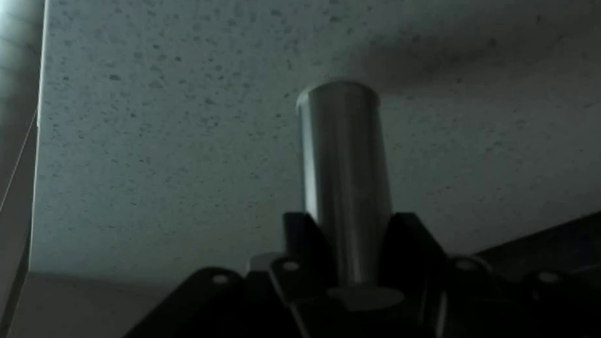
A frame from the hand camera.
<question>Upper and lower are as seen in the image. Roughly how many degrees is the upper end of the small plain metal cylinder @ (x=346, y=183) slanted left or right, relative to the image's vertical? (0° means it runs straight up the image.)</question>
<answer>Left by 6 degrees.</answer>
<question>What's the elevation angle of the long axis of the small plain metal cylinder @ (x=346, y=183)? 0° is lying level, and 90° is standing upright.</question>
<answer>84 degrees.</answer>
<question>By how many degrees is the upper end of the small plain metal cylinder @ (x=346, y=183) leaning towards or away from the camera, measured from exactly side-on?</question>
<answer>Away by 34 degrees.</answer>
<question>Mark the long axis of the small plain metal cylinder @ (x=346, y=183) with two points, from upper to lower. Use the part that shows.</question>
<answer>(x=335, y=81) and (x=357, y=286)</answer>
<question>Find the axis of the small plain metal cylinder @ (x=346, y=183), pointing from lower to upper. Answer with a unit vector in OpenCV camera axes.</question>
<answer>x=-0.04, y=-0.82, z=0.57</answer>
